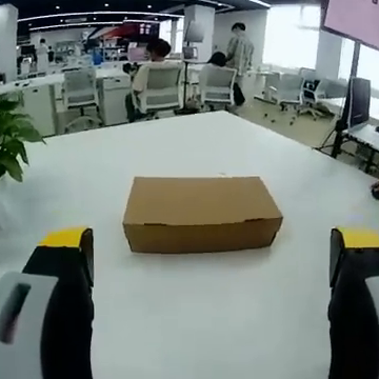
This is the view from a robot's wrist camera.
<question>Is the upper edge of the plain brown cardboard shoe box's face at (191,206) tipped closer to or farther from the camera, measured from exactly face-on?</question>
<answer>farther</answer>
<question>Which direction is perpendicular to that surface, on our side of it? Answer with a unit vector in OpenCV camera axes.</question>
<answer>x=0.03, y=-0.80, z=-0.60</answer>
